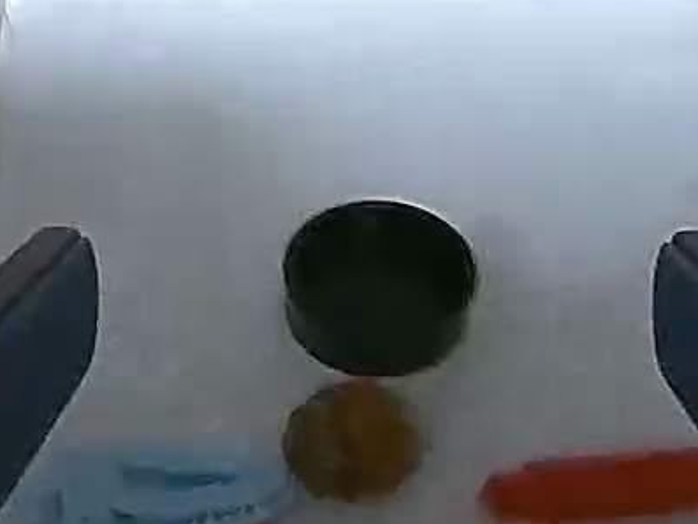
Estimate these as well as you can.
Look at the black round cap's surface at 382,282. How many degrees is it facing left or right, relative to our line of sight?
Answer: right by 6 deg
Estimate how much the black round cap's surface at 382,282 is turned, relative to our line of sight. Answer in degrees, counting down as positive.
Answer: -34
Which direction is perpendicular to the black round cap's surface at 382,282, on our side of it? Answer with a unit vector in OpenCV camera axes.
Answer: (0.07, -0.57, -0.82)
